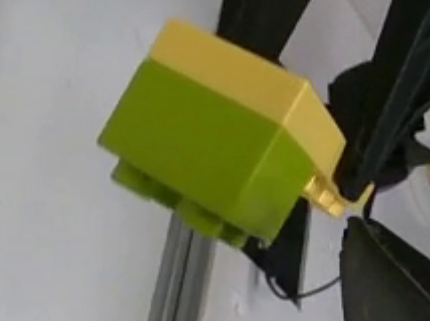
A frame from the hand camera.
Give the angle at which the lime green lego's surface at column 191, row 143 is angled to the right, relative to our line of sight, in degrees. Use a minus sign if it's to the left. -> -21
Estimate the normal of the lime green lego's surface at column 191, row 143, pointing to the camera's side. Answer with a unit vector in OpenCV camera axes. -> x=-0.32, y=-0.17, z=-0.93
